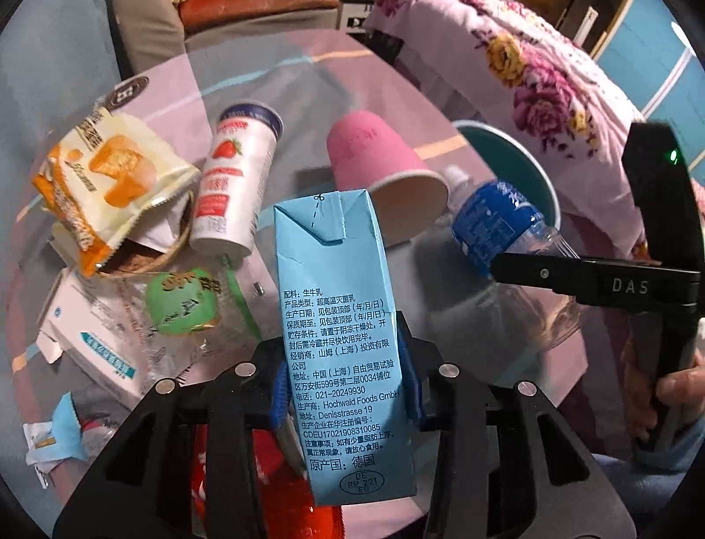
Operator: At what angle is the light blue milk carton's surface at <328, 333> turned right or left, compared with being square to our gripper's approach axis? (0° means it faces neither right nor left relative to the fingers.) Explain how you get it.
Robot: Normal (right, down, forward): (0.02, -0.26, -0.97)
Fingers: (-0.04, -0.32, 0.95)
Result: Left by 1 degree.
